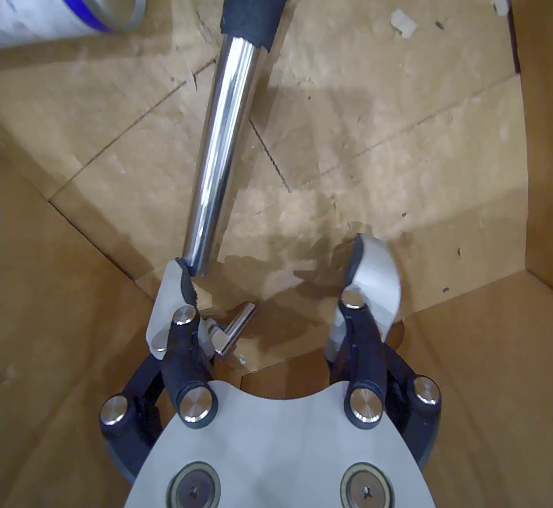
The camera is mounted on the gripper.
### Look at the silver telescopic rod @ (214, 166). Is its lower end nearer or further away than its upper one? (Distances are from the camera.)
Further away.

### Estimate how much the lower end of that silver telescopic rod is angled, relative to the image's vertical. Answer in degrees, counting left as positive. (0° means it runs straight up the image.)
12

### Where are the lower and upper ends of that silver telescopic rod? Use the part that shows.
(193, 275) and (242, 38)

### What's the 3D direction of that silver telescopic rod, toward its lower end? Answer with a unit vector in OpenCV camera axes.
[-0.31, 0.80, 0.52]

